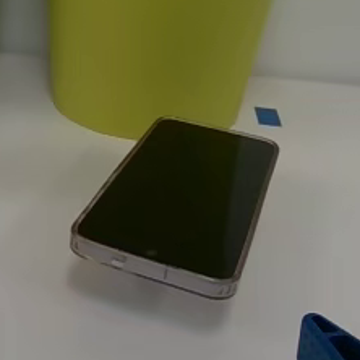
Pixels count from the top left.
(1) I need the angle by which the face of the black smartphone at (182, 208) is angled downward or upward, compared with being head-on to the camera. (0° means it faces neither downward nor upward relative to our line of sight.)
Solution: 58° upward
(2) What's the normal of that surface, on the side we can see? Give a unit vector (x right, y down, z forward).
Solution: [0.16, -0.86, -0.48]
